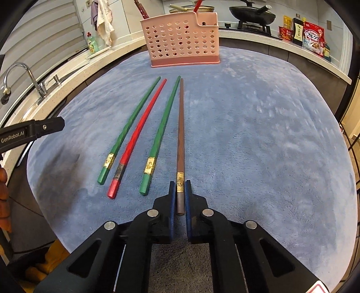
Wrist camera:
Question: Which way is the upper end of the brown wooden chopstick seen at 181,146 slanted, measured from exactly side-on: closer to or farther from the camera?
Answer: farther

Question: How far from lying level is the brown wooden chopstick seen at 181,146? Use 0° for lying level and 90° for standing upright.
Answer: 1°

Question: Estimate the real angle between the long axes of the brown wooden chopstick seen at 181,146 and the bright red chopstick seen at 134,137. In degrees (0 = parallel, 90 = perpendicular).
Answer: 9°

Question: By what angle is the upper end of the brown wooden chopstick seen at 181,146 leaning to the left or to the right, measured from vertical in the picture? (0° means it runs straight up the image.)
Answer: right by 1°

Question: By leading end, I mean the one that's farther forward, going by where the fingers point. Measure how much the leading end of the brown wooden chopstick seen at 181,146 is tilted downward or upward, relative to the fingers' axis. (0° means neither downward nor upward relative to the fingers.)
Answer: up by 38°

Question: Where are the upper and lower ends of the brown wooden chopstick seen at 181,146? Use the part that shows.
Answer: 181,78 and 180,215

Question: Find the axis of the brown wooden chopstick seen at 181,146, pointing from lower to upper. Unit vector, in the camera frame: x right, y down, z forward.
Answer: x=0.01, y=-0.78, z=0.63

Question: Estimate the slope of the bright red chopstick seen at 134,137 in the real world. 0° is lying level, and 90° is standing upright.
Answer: 1°

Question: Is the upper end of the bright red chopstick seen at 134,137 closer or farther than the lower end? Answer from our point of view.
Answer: farther

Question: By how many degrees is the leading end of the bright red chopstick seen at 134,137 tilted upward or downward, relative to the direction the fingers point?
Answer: up by 40°

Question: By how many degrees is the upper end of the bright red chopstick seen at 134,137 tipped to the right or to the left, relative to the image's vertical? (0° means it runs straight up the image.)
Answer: right by 25°

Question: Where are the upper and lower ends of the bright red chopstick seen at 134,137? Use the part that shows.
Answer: 166,78 and 110,198

